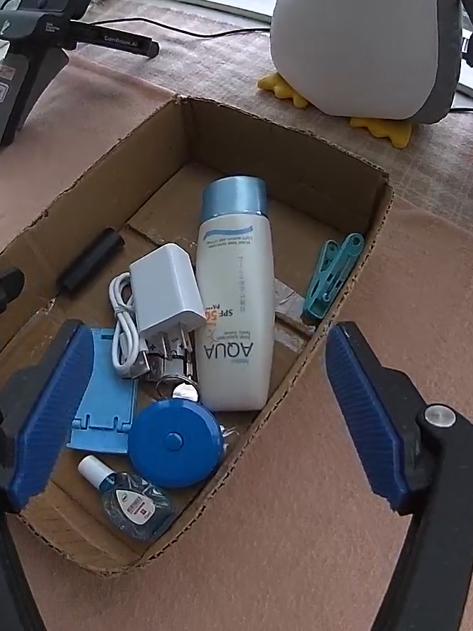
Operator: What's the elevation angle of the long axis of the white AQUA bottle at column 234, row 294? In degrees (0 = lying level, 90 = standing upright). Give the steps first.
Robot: Ends: upper column 234, row 176; lower column 233, row 411
Axis, lower to upper (right, down, forward): x=0.00, y=-0.96, z=0.27
Up: x=-0.04, y=-0.42, z=-0.91
Result: 9°.
